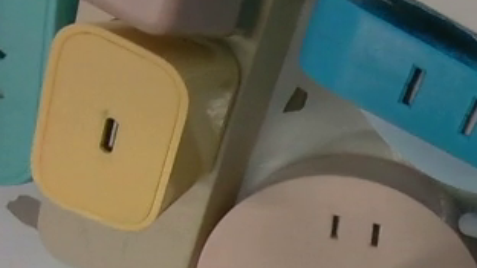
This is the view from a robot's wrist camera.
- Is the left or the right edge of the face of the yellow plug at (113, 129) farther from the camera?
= Left.
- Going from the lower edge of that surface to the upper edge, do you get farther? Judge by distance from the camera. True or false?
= False.
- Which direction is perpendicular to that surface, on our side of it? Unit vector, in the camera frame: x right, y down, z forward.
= (-0.28, 0.22, -0.93)
